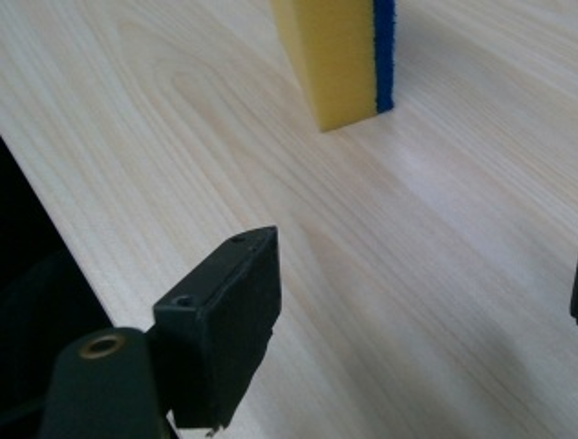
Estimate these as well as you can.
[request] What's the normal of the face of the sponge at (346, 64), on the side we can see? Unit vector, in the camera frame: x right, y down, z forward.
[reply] x=0.23, y=0.81, z=-0.53
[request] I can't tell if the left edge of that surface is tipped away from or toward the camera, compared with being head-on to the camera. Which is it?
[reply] toward
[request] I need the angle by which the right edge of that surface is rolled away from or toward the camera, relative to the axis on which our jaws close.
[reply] 21 degrees away
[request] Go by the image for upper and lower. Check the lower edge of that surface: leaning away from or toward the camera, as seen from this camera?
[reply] away
